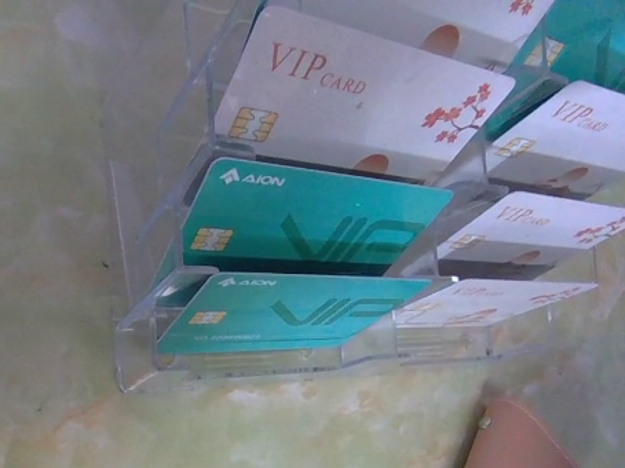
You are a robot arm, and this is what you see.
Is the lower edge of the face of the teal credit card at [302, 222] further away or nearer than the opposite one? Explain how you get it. Normal (right, down, forward): [0.40, 0.71, -0.58]
Result: further away
